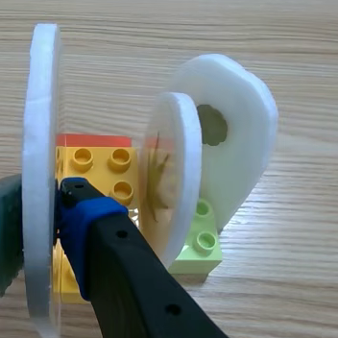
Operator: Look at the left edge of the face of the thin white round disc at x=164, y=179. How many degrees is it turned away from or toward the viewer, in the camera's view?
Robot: 72 degrees away from the viewer
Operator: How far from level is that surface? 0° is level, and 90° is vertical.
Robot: 85 degrees
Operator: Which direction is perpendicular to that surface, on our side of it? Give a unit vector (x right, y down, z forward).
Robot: (-0.95, -0.04, -0.32)
